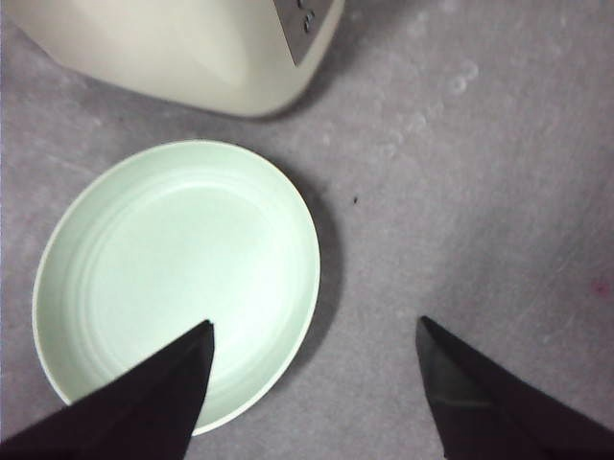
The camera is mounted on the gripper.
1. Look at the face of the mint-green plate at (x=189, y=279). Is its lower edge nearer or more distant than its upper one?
nearer
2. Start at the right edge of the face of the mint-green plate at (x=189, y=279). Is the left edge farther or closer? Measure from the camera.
farther
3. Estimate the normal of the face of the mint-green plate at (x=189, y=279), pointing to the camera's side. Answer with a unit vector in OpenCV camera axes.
[-0.16, -0.34, -0.93]
